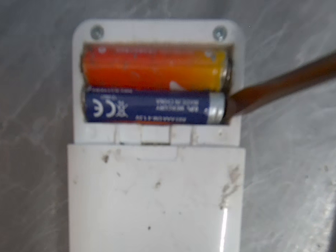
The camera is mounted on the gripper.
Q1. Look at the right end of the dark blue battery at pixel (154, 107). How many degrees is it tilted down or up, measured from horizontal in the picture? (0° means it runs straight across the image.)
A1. Down by 1 degree.

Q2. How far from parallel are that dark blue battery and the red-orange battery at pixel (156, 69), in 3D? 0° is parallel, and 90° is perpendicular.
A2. 2 degrees.

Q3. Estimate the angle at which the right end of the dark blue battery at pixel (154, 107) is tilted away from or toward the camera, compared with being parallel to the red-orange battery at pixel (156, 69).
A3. 0 degrees.

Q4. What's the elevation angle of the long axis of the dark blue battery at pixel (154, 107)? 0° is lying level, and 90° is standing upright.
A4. 4 degrees.

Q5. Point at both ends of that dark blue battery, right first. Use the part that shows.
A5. (224, 108) and (84, 106)

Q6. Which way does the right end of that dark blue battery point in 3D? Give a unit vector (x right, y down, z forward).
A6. [1.00, 0.03, 0.02]

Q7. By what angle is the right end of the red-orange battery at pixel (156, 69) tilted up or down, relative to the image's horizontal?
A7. Down by 4 degrees.

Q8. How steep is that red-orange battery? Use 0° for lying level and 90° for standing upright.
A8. 4 degrees.

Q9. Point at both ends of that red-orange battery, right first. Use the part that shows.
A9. (230, 73) and (81, 64)

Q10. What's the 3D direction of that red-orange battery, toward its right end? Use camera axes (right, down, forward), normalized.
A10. [1.00, 0.07, 0.01]

